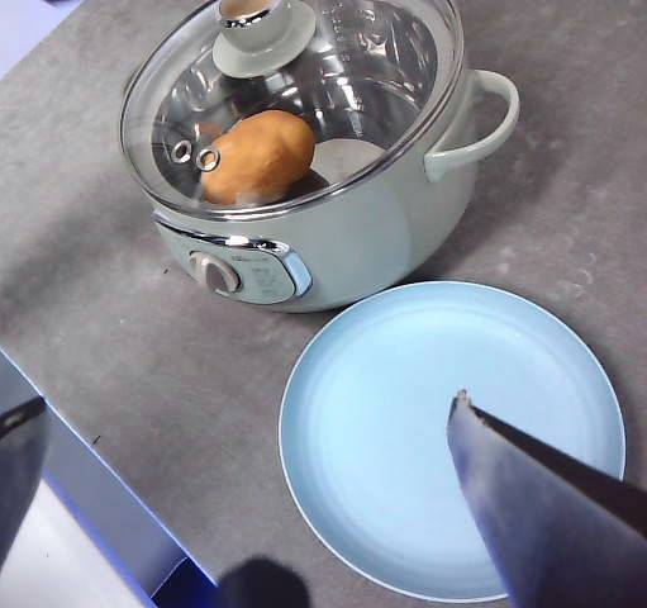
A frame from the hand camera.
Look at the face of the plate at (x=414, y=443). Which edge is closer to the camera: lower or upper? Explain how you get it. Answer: Normal (right, down, forward): x=-0.23, y=-0.48, z=-0.84
Result: the lower edge
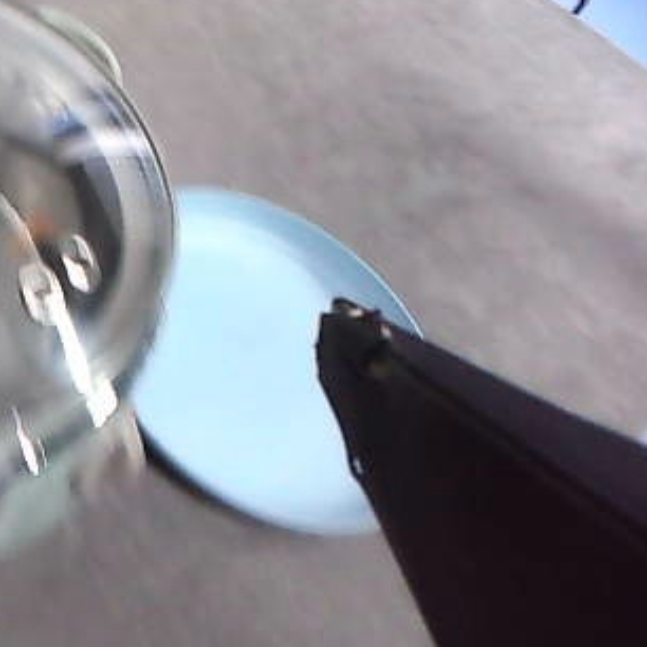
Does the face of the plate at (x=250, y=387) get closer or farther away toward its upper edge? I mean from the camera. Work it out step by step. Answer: Normal (right, down, forward): x=0.47, y=-0.57, z=-0.68
Result: farther away
